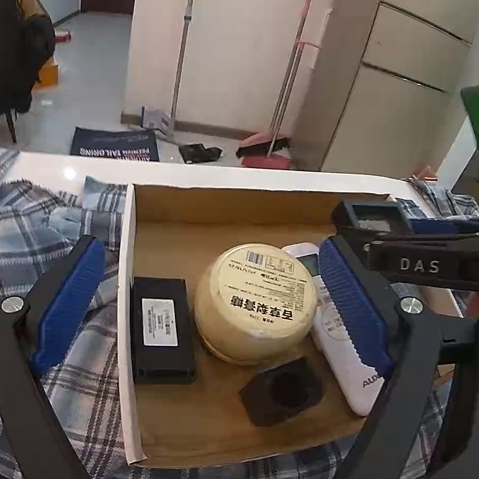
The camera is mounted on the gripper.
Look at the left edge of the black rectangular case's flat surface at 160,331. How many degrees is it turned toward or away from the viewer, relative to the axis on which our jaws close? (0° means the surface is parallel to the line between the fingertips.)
12° toward

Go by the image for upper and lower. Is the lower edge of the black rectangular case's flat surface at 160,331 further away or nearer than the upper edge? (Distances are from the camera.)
nearer

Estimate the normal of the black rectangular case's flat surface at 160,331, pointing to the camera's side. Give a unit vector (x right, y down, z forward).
[0.28, -0.61, -0.74]

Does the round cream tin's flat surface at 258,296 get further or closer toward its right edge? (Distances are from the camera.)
further

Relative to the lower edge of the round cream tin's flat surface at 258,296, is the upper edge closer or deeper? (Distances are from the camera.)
deeper

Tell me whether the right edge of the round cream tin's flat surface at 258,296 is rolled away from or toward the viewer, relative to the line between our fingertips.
away

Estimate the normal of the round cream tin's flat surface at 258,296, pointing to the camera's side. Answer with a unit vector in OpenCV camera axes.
[0.26, -0.62, -0.74]

